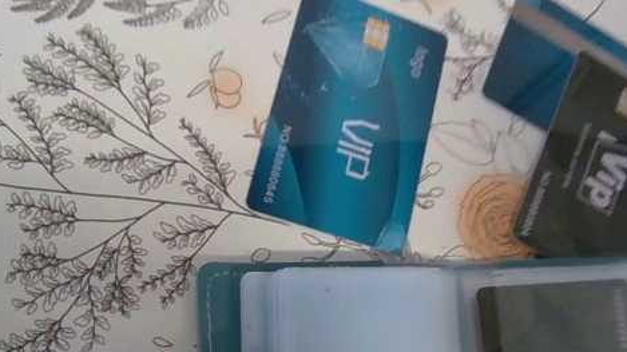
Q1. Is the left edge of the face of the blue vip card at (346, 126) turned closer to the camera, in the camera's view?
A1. yes

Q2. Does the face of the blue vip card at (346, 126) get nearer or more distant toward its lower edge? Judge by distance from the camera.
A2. nearer

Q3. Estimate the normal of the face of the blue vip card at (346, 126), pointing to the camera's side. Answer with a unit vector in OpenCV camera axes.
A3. (0.22, -0.36, -0.90)

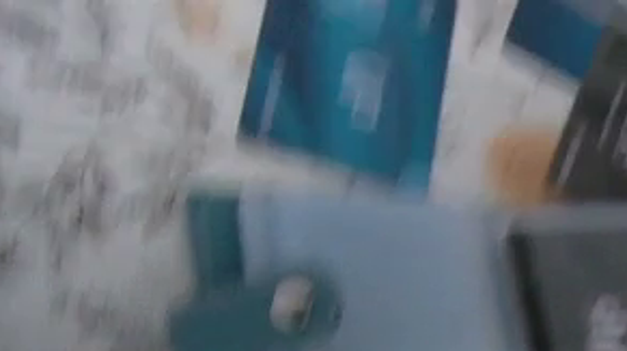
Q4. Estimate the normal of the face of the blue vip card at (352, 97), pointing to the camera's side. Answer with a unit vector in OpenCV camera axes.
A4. (0.14, -0.51, -0.85)

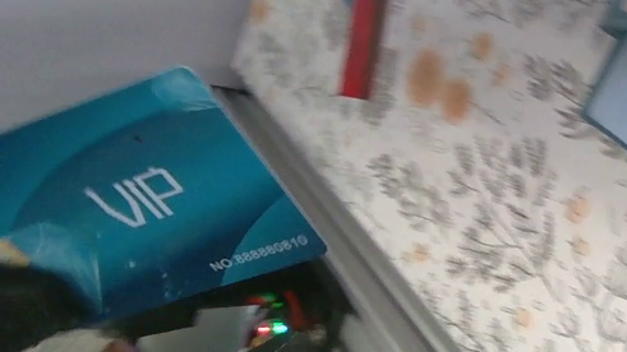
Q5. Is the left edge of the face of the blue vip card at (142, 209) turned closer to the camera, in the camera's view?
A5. no

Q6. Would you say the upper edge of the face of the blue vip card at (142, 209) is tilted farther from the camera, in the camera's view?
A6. no

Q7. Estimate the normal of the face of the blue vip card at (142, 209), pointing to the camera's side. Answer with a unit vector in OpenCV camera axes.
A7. (-0.30, 0.51, -0.80)

